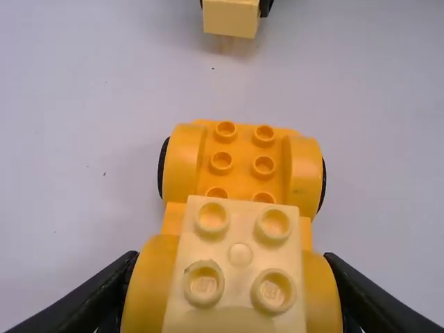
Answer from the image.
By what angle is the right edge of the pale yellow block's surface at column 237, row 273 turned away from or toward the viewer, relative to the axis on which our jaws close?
Away from the viewer by 3 degrees.
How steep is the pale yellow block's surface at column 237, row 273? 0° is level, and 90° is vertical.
1 degree.
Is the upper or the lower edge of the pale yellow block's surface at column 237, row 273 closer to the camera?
The lower edge.
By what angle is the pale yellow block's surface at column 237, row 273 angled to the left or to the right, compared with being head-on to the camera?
To the right by 5 degrees.
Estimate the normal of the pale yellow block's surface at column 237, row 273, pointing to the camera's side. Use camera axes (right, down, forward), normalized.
(0.04, -0.56, -0.82)
